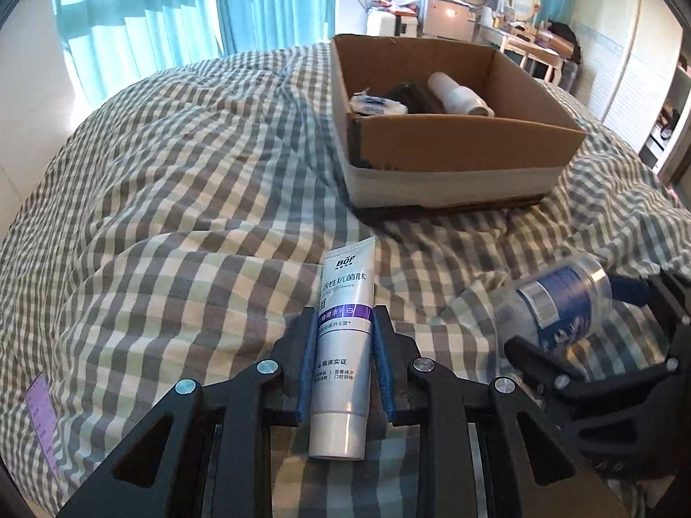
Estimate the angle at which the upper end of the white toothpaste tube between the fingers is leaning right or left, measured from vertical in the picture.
right by 3°
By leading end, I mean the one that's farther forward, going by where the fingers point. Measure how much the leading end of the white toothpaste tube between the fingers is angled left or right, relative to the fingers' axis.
right by 3°
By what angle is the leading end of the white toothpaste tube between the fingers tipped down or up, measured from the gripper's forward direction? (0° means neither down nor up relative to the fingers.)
up by 26°
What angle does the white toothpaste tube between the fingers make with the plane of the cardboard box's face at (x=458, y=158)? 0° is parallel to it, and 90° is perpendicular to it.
71°
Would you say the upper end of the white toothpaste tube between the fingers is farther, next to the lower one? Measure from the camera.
yes
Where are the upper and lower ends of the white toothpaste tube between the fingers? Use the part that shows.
(x=348, y=235) and (x=336, y=459)
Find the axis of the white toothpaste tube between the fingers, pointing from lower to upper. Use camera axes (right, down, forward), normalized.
x=0.04, y=-0.69, z=0.72
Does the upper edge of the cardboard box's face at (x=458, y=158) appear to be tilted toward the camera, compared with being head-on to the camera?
yes
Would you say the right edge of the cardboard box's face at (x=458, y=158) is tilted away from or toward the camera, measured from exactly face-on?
away
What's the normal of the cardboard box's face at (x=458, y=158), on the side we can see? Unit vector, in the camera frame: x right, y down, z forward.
x=0.13, y=0.86, z=-0.50
